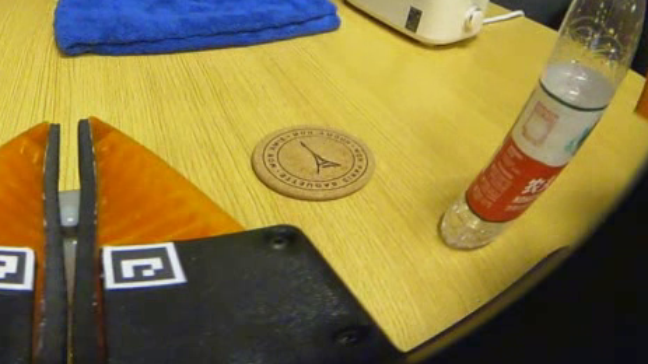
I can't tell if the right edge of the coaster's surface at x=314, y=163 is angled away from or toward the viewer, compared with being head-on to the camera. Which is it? away
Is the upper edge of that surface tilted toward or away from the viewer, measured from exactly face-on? away
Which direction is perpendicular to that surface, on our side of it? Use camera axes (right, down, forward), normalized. x=0.25, y=-0.70, z=-0.67
